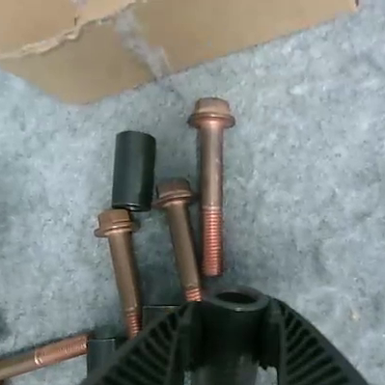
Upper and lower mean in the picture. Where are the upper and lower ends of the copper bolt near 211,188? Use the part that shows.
210,97 and 211,275
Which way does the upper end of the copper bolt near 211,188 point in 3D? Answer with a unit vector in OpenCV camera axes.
[0.00, -0.99, 0.13]
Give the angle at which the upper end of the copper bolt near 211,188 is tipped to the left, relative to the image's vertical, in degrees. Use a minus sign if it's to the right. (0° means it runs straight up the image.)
0
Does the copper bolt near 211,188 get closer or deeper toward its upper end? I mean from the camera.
Deeper.
